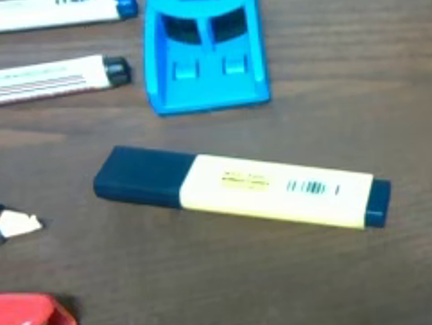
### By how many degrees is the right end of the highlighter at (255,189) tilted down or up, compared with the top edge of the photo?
Down by 7°.

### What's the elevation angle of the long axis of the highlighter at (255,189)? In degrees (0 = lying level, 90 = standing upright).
2°.

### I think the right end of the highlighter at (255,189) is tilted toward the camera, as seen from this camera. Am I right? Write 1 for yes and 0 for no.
1

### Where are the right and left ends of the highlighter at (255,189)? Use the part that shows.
(388,206) and (96,169)

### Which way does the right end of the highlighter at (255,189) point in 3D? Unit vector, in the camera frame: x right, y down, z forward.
(0.93, 0.14, -0.35)

